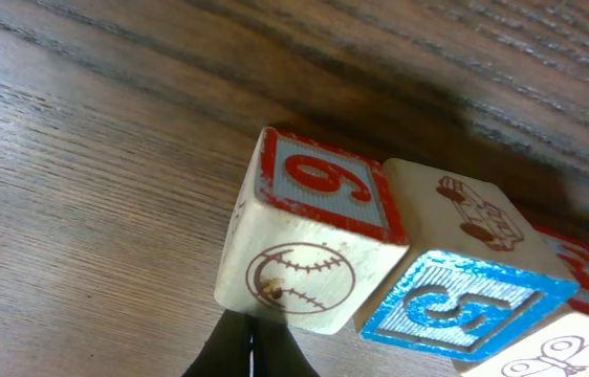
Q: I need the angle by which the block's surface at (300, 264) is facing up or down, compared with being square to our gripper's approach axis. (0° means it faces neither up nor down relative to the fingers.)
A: 10° down
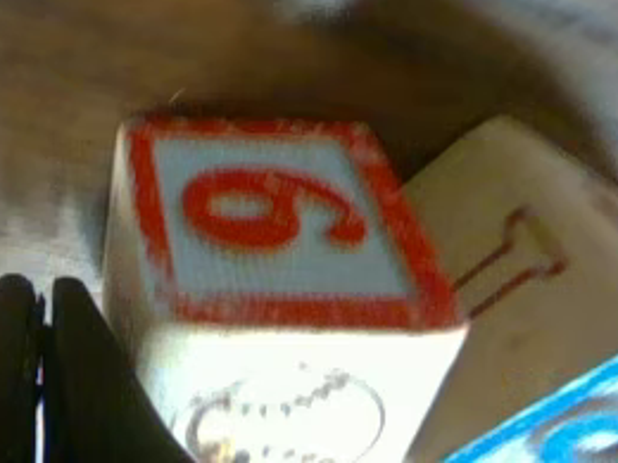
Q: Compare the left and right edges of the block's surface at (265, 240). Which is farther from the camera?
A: The right edge
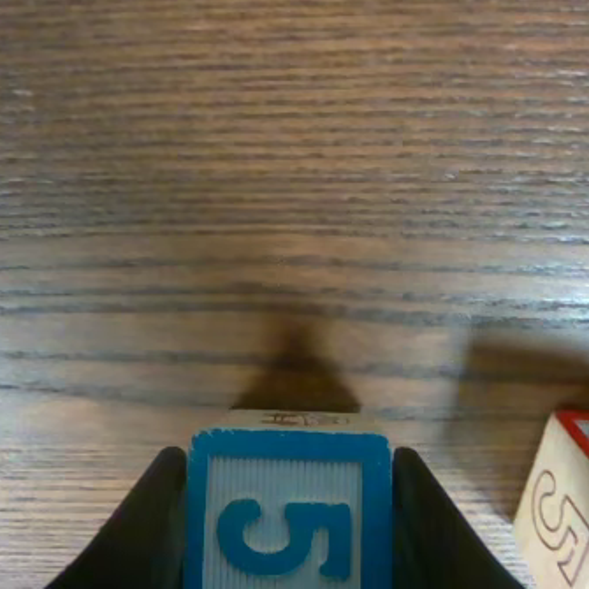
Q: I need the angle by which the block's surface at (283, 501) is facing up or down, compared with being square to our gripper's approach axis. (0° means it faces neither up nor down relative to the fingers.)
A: 35° up
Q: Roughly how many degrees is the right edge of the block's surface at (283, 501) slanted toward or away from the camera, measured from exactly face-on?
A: 0°
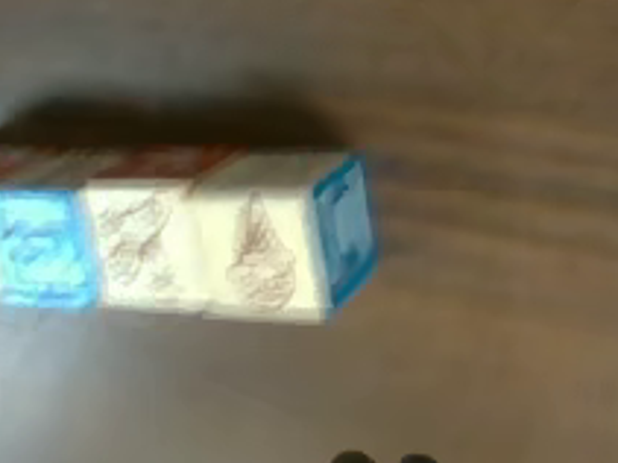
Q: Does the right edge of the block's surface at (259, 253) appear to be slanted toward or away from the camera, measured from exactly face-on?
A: Toward the camera
